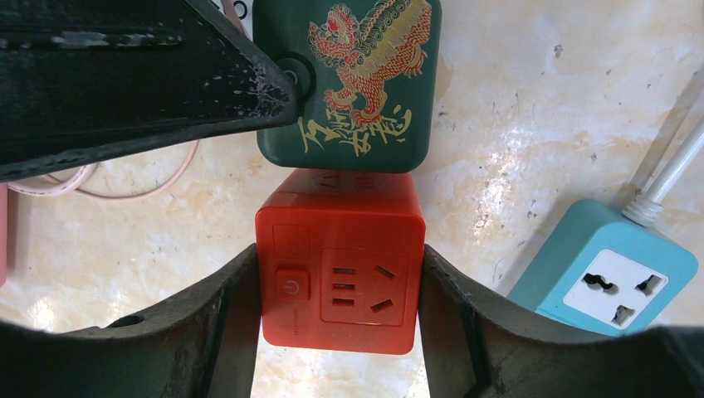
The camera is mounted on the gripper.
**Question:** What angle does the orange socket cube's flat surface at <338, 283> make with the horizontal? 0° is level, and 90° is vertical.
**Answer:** 7°

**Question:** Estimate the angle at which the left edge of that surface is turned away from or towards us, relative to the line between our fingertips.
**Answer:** 4° away

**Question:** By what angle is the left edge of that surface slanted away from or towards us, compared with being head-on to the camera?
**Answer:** 6° away

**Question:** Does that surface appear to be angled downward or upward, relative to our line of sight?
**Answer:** Down

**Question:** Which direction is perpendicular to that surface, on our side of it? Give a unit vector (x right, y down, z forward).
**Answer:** [-0.06, 0.27, -0.96]

